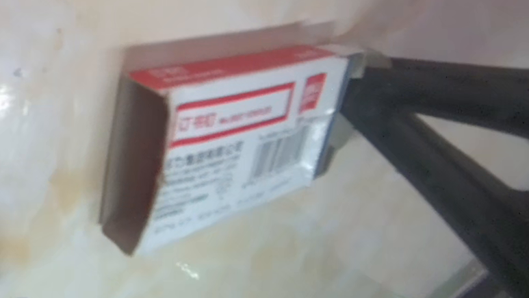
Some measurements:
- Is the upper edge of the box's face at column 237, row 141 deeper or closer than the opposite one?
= closer
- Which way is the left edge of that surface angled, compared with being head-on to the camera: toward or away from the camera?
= toward the camera
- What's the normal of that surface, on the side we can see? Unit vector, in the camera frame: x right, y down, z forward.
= [0.82, 0.38, -0.43]
